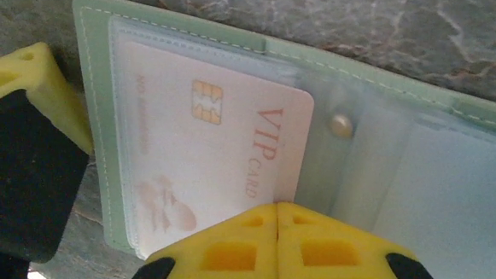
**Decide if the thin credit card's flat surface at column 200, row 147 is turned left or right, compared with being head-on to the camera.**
Left.

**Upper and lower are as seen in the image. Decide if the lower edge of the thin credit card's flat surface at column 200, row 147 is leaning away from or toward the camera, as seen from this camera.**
Away from the camera.

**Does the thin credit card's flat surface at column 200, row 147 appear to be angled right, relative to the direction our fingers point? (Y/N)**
N

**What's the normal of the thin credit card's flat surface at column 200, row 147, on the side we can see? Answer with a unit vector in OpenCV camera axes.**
x=-0.44, y=0.46, z=-0.77

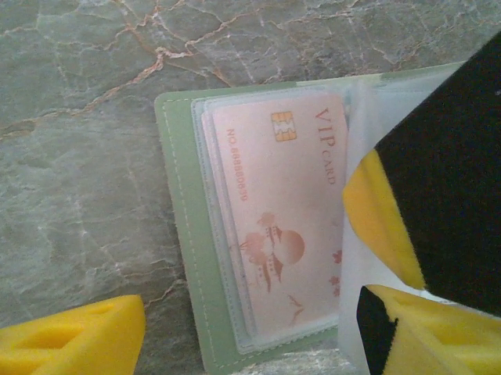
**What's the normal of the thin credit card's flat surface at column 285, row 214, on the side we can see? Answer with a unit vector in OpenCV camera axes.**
x=0.18, y=-0.04, z=-0.98

